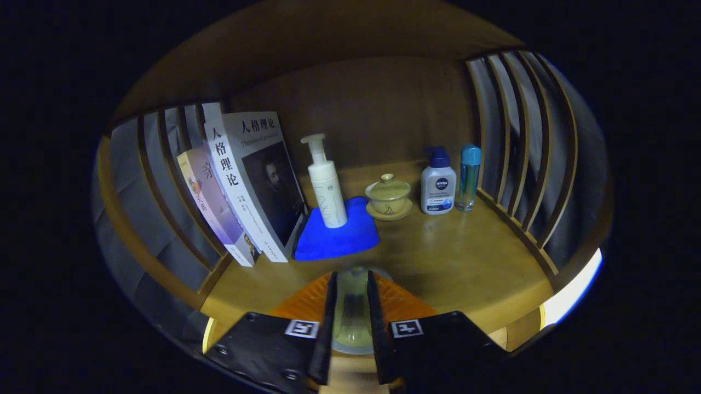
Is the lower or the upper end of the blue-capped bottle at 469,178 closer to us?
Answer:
upper
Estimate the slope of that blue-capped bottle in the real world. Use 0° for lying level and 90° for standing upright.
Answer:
86°
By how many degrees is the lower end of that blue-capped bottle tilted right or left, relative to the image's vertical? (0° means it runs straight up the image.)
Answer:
6° left
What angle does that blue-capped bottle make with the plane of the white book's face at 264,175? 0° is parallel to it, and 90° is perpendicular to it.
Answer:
2°
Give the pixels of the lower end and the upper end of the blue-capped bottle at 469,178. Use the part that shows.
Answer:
463,211 and 471,144
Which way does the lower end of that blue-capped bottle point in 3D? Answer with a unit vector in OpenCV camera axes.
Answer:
(0.23, 0.83, 0.52)
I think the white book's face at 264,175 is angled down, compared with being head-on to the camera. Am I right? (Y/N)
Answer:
N
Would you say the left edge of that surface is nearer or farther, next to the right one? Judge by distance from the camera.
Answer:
nearer
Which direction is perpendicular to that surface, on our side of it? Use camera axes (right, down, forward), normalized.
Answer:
(0.98, -0.14, -0.13)
